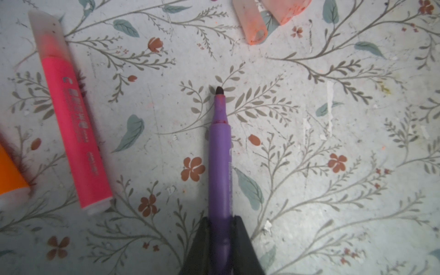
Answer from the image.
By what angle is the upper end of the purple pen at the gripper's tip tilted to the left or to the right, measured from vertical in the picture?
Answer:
0 deg
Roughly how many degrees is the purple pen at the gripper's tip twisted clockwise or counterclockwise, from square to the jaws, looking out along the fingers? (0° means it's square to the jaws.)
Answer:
0 deg
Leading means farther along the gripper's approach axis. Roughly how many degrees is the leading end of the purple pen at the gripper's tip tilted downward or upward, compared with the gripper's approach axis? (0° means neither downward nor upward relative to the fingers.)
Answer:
upward by 49 deg
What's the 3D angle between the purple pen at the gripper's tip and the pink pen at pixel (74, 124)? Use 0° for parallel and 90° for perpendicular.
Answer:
24 deg
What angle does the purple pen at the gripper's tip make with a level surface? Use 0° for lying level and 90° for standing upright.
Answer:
5 deg
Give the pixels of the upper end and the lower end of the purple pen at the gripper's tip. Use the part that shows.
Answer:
(219, 86) and (220, 274)
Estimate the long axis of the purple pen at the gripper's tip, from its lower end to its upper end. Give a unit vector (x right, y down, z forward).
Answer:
(0.00, -0.97, 0.25)
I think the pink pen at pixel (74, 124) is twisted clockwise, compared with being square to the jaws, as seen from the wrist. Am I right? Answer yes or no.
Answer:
no
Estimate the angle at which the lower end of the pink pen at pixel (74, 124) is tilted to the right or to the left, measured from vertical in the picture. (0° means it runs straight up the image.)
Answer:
to the right by 16 deg
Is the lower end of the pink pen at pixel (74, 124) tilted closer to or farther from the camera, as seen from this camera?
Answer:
closer to the camera
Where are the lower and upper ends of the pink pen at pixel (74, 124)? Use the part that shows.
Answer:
(99, 212) and (42, 11)
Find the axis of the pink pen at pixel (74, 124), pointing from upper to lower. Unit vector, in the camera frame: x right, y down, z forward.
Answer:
(0.41, 0.90, -0.15)
